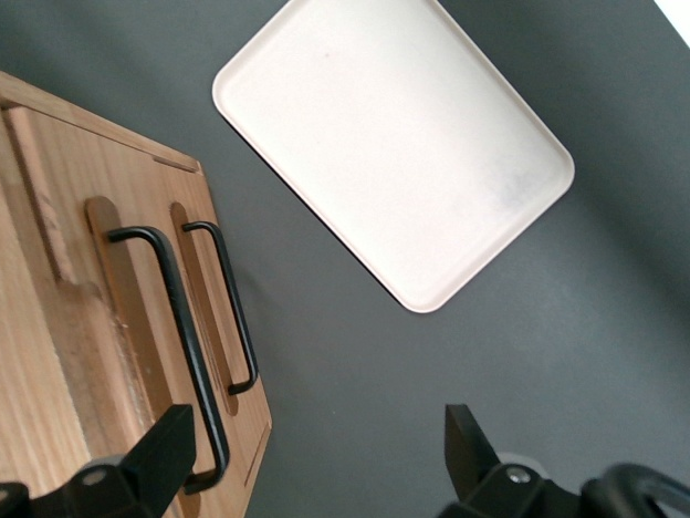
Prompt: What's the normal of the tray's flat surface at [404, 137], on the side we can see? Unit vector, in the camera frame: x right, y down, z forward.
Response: (0.01, 0.10, -0.99)

